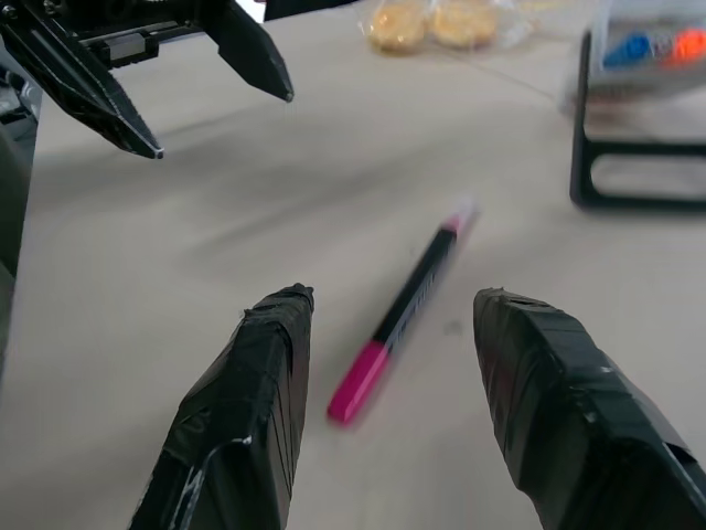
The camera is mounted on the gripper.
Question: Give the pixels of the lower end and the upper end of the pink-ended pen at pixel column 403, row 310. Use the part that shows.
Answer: column 335, row 420 and column 469, row 201

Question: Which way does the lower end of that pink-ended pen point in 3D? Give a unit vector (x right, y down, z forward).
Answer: (-0.49, 0.63, -0.60)

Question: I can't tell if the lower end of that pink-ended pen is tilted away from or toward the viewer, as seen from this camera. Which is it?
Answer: Toward

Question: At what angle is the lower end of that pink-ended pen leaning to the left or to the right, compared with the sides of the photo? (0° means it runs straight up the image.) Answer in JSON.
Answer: {"direction": "left", "degrees": 31}

